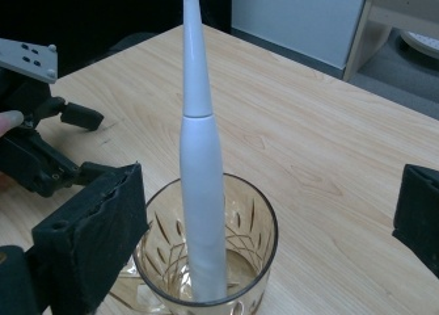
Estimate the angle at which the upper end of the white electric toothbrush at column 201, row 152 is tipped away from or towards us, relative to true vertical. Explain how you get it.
Ends: upper column 192, row 0; lower column 209, row 301
Axis, lower to upper (right, down, forward): [-0.03, -0.94, -0.34]
Up: [-0.05, -0.66, -0.75]
Result: Away by 28°.

